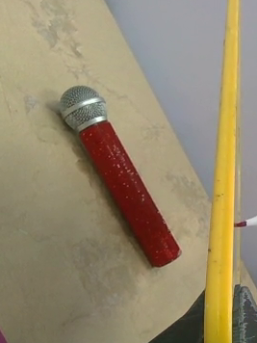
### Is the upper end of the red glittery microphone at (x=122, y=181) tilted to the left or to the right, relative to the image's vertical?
left

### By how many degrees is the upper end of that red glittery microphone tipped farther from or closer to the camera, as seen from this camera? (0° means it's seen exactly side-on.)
farther by 3 degrees

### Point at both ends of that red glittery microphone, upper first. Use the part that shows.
(x=69, y=88) and (x=168, y=263)

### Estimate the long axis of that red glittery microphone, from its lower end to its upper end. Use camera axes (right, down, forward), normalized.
[-0.47, -0.88, 0.06]

